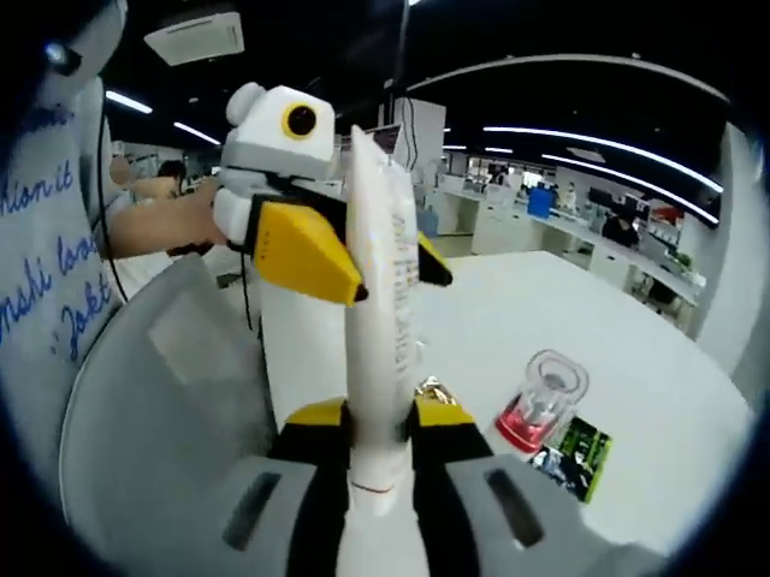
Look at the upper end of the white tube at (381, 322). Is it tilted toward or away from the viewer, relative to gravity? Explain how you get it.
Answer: Ends: upper (383, 127); lower (378, 513)
Axis, lower to upper (right, down, forward): [0.01, -1.00, 0.00]
Up: [0.07, -0.89, -0.46]
Result: Away from the viewer
